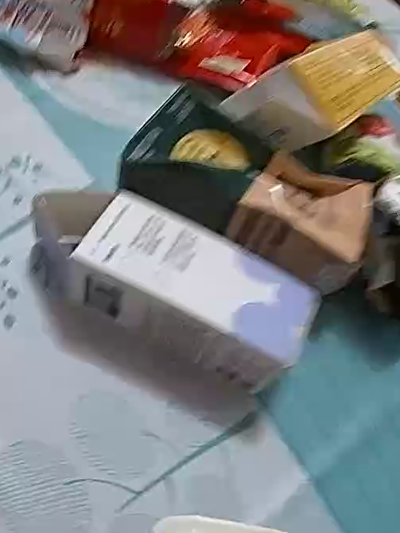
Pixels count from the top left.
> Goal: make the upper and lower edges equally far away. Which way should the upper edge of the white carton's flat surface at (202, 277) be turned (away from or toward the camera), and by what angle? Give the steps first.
Normal (right, down, forward): x=0.24, y=-0.51, z=-0.82
Result: Turn it toward the camera by 31 degrees.
